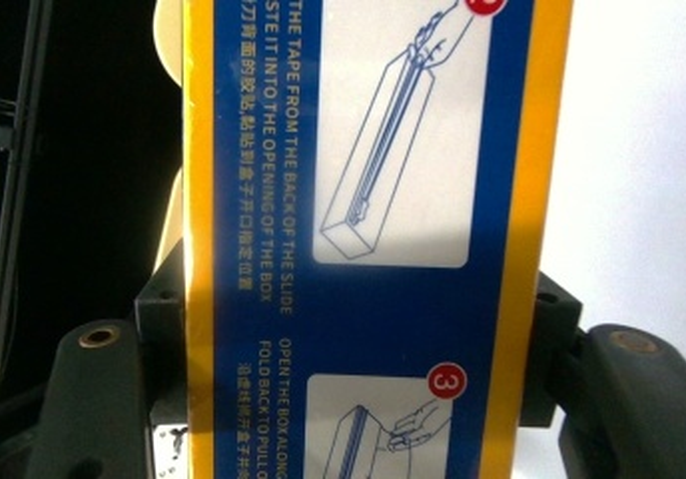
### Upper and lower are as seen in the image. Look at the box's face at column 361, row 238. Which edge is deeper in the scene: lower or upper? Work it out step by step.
Normal (right, down, forward): (0.09, 0.18, -0.98)
Result: lower

